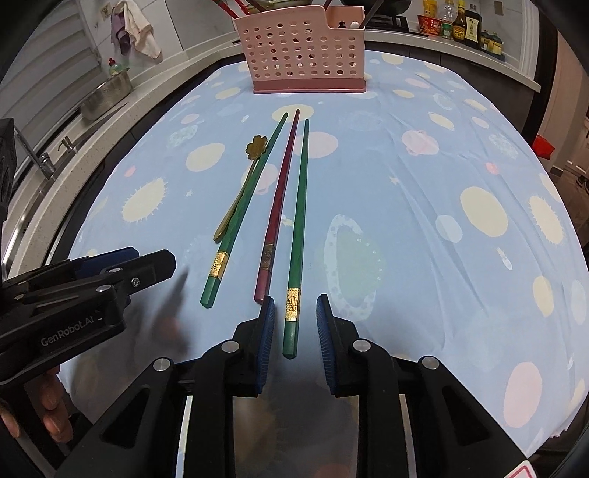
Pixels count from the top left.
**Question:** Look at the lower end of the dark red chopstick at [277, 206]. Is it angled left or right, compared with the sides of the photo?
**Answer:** left

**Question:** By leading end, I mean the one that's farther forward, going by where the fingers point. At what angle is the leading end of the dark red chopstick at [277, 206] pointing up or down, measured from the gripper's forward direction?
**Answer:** 45 deg up

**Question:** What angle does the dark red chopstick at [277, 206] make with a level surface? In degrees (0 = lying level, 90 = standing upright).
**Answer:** 1 deg

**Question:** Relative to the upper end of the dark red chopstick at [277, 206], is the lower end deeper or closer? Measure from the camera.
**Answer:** closer

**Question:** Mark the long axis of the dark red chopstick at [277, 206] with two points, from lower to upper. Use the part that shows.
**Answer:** [259, 303] and [298, 109]

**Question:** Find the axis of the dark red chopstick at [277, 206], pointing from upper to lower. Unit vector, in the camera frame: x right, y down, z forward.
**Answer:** (-0.10, 0.84, -0.54)

